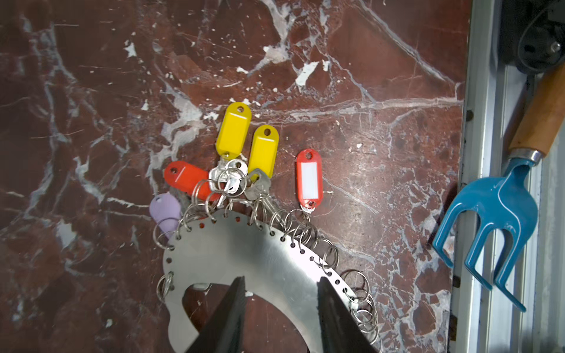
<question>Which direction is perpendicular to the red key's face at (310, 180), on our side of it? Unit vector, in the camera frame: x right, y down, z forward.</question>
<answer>[0.06, -0.05, -1.00]</answer>
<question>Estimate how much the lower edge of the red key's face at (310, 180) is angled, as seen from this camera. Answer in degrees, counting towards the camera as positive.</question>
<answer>2</answer>
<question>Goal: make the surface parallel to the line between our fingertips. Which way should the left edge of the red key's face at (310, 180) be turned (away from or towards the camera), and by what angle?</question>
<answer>Turn it away from the camera by 3 degrees.</answer>
